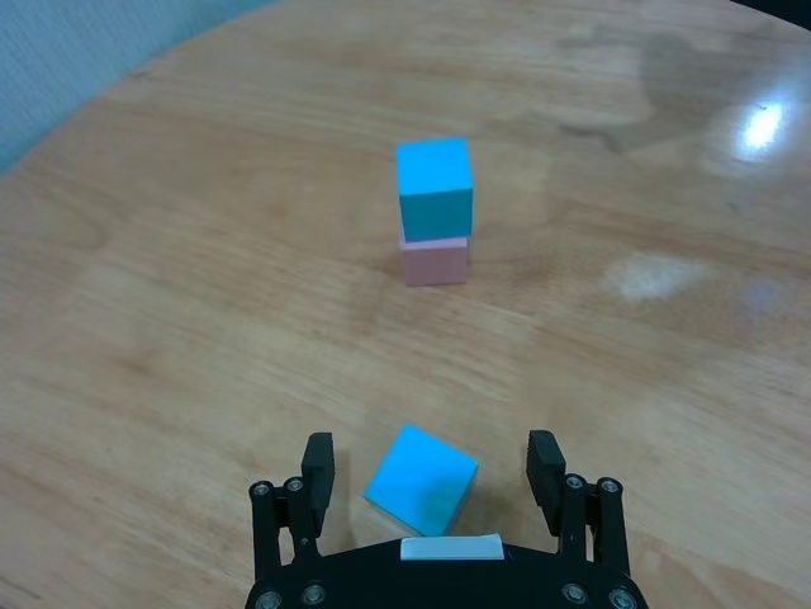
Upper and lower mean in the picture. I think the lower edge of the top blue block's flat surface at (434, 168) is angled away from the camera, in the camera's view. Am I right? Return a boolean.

false

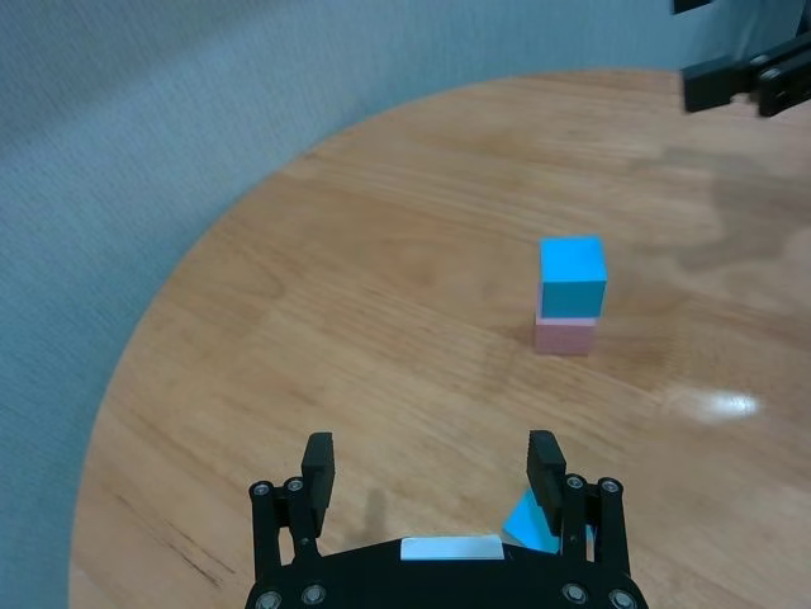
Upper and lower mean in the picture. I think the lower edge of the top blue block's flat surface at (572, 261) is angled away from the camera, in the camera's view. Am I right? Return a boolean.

false

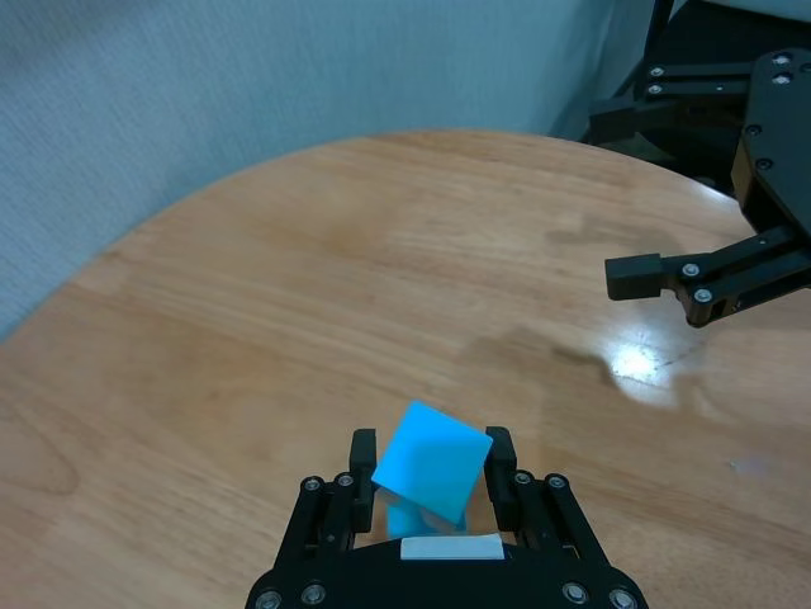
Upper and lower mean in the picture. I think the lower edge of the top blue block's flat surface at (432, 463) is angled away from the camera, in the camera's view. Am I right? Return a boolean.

false

